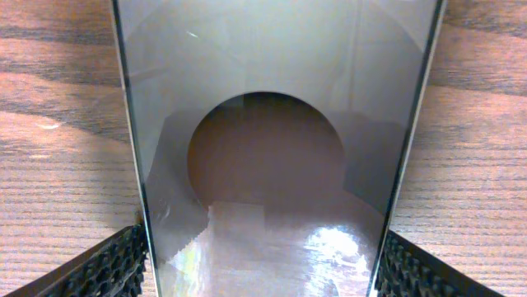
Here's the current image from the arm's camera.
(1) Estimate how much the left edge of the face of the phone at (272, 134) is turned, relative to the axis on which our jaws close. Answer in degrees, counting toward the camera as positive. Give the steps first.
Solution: Normal (right, down, forward): x=-0.02, y=0.36, z=-0.93
Line between the fingertips: x=1.00, y=0.01, z=-0.01
Result: -1
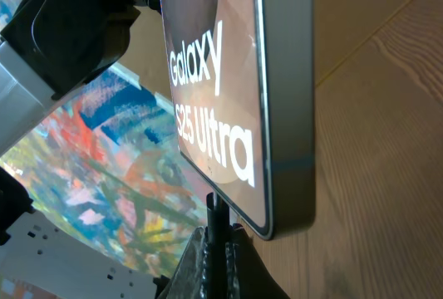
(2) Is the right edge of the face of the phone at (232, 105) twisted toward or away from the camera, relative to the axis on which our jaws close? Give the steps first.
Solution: Normal (right, down, forward): x=-0.93, y=0.15, z=-0.33
Line between the fingertips: x=1.00, y=0.01, z=0.03
Result: Toward the camera.
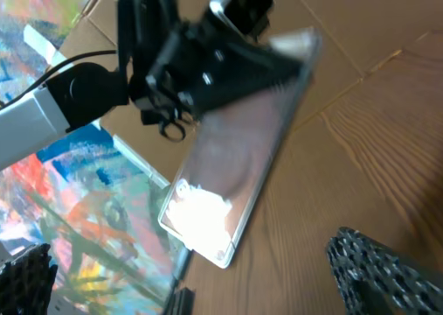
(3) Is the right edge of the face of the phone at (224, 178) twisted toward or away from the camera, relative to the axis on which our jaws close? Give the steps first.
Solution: Normal (right, down, forward): x=-0.60, y=-0.34, z=-0.72
Line between the fingertips: x=0.99, y=0.01, z=0.14
Result: Toward the camera.
